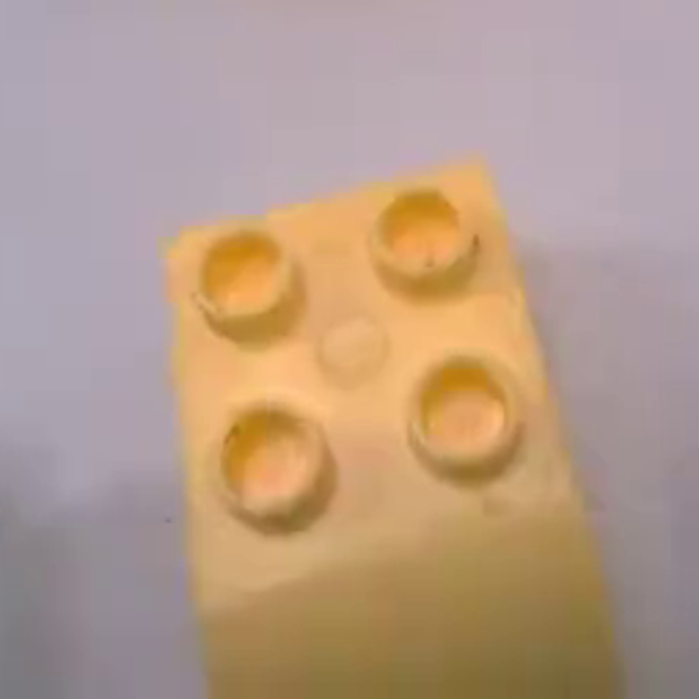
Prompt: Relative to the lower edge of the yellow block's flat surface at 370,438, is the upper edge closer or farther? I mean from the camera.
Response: Farther.

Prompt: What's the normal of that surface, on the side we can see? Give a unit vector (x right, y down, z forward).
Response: x=-0.11, y=-0.35, z=-0.93

